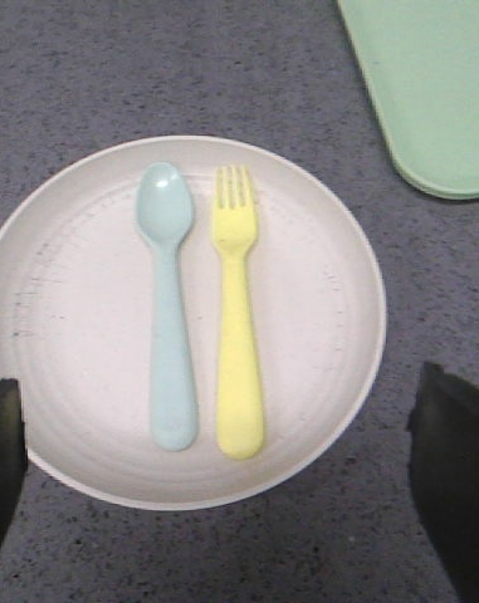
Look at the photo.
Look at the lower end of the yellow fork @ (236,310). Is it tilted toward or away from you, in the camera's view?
Toward me.
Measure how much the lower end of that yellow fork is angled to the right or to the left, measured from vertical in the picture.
1° to the right.
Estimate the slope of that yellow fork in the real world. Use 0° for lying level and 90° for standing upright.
3°.
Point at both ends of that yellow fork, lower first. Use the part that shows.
(239,459) and (232,166)
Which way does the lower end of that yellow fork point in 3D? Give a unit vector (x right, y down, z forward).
[0.02, 0.87, -0.49]
